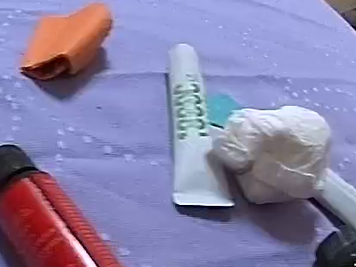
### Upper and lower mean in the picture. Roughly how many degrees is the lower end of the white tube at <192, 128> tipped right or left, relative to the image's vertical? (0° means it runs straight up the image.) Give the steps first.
Ends: lower <200, 213>; upper <179, 44>
Result: Right by 7 deg

